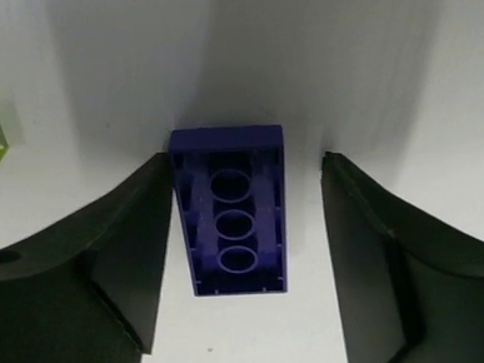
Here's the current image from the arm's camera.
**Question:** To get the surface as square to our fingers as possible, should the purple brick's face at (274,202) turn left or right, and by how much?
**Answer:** Turn it 1° left

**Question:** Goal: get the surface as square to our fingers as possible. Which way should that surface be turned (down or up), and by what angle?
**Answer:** Turn it 18° down

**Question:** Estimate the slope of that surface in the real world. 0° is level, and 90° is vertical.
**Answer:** 1°

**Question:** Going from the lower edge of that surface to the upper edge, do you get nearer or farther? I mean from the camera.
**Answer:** Nearer

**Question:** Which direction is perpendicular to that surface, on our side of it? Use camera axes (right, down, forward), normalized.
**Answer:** [0.01, 0.67, -0.75]

